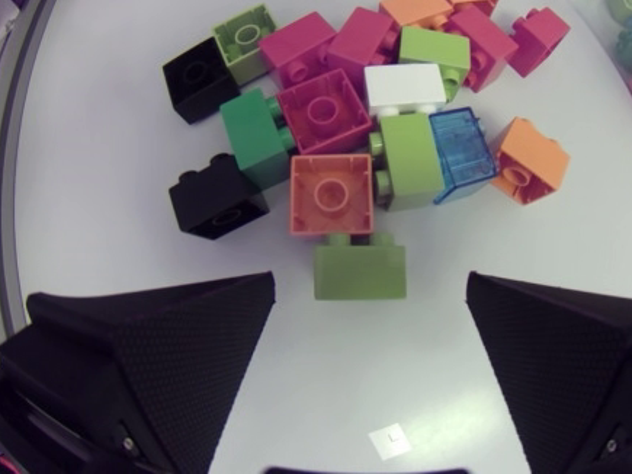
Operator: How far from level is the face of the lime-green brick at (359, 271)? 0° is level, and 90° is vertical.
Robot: 1 degree
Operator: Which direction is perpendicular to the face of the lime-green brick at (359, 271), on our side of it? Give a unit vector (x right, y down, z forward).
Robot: x=-0.12, y=-0.08, z=-0.99
